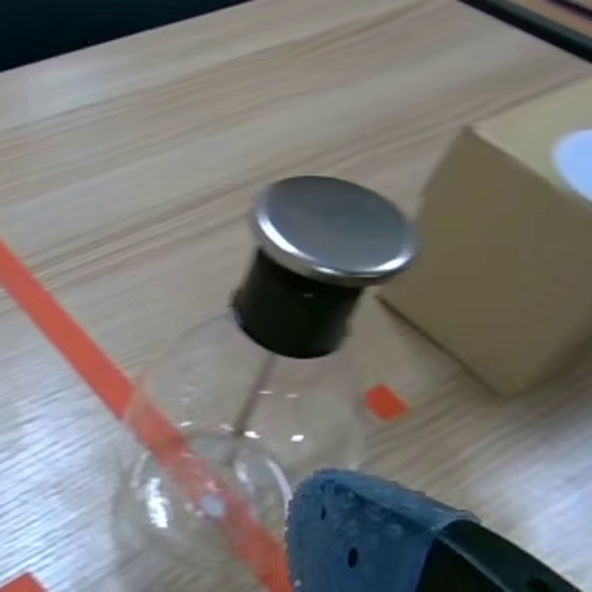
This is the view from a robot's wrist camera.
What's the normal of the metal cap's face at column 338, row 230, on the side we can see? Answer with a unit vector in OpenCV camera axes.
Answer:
(0.30, -0.71, -0.63)
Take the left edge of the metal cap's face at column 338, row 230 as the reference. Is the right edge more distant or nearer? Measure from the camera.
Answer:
more distant
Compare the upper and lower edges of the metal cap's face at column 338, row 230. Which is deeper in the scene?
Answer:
upper
